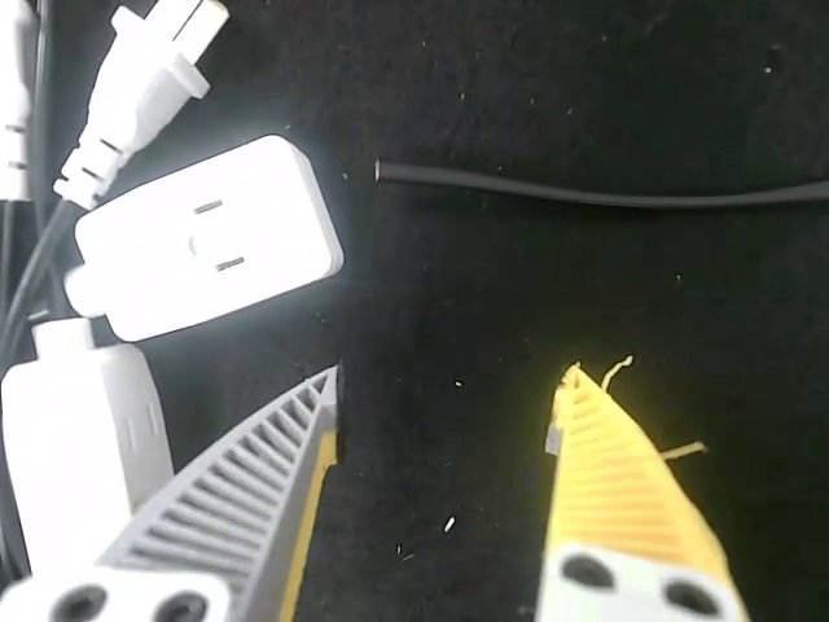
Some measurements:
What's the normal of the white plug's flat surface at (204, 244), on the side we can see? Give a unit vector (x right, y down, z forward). [0.00, 0.06, -1.00]
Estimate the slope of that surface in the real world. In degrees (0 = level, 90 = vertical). 3 deg
